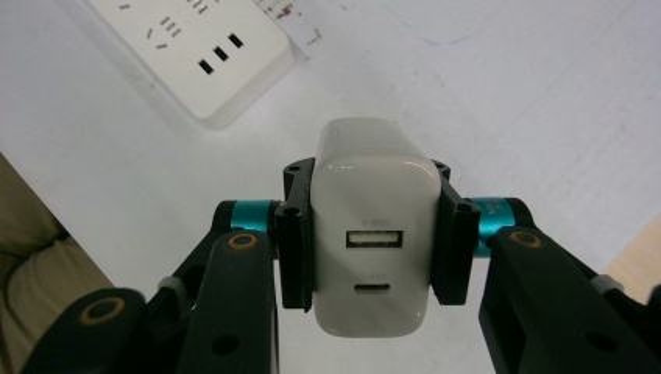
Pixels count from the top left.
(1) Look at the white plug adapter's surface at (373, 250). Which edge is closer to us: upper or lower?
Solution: Upper
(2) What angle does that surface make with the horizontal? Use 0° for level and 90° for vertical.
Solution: 24°
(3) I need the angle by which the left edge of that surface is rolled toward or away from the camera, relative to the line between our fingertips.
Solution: 2° toward
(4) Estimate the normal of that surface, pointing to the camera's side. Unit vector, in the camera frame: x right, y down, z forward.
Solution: (0.04, 0.30, -0.95)
